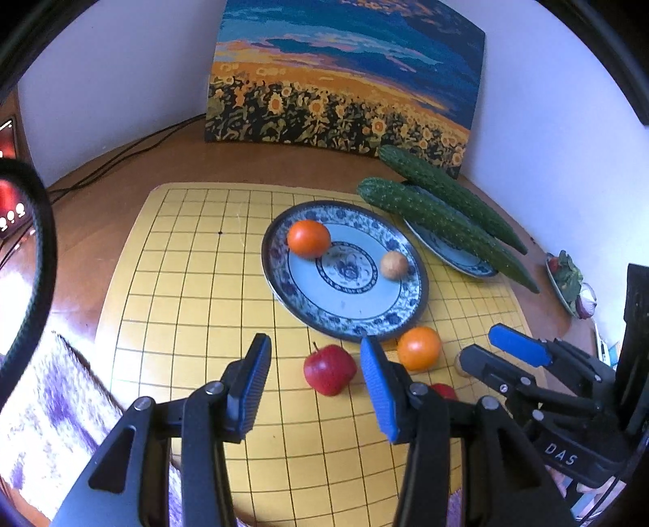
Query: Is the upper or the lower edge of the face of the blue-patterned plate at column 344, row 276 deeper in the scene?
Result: The upper edge
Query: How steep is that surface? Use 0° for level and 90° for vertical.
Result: 0 degrees
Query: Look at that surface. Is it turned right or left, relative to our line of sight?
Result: Right
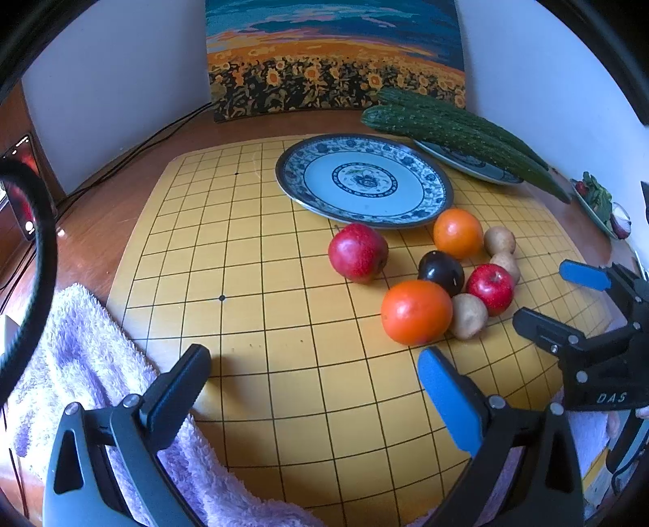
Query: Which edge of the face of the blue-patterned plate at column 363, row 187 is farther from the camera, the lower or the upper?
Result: The upper edge
